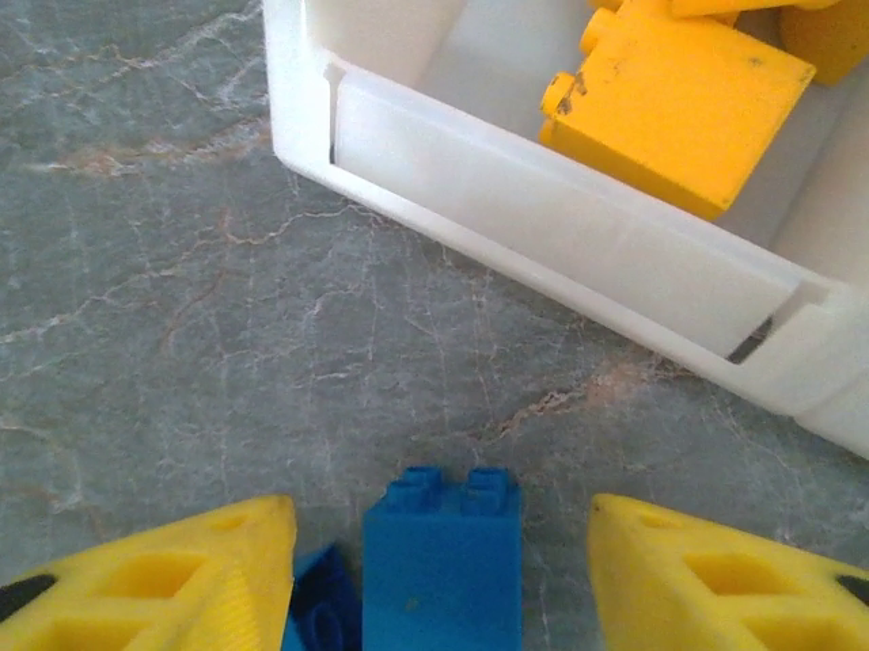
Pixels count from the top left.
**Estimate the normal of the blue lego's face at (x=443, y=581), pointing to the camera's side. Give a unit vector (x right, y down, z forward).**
x=-0.17, y=-0.09, z=-0.98

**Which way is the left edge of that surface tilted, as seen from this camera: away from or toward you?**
away from me

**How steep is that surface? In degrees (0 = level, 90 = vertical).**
1°

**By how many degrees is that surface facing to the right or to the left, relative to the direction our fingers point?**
11° to the left

